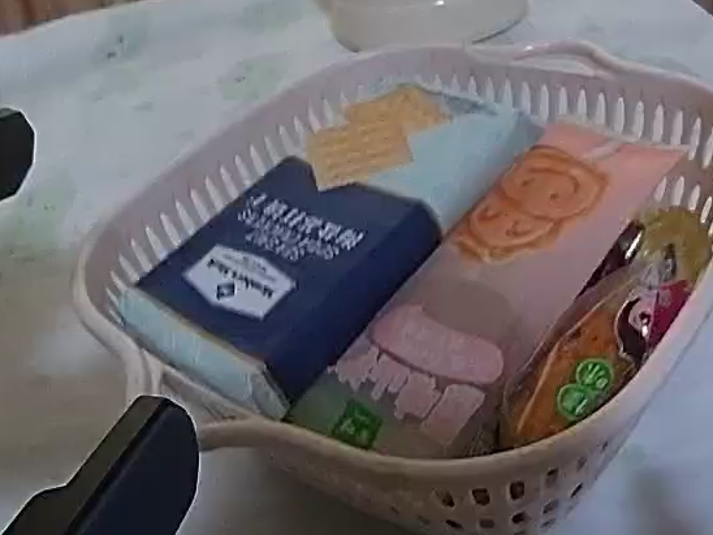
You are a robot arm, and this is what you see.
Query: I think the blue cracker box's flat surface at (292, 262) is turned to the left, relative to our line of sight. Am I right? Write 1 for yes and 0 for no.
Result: 1
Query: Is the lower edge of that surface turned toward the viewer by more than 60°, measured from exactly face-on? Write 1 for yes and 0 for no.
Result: 0
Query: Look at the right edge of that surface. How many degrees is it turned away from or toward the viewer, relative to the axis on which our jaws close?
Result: Toward by 5°
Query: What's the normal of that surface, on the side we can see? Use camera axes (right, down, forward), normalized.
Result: [-0.21, -0.71, -0.68]
